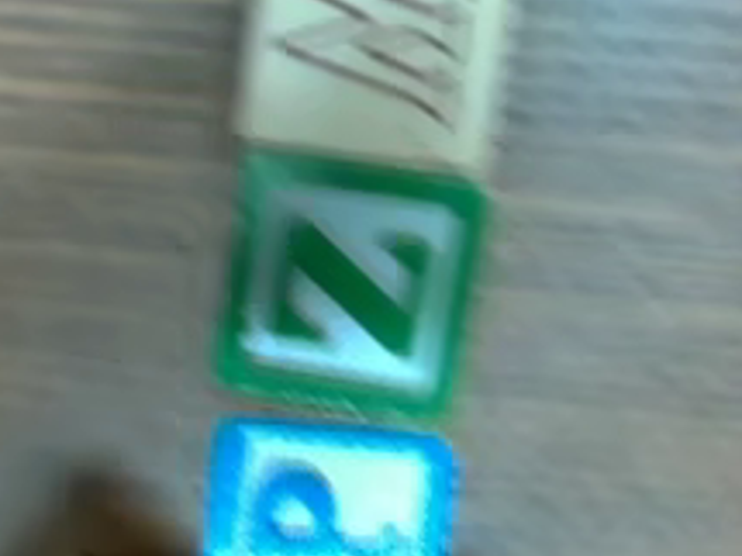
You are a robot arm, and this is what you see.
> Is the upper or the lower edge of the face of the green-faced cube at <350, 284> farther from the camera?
the lower edge
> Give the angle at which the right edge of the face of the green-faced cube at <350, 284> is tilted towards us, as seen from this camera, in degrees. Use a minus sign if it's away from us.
1
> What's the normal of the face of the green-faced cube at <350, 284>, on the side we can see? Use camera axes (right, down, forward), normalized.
[0.00, 0.20, -0.98]
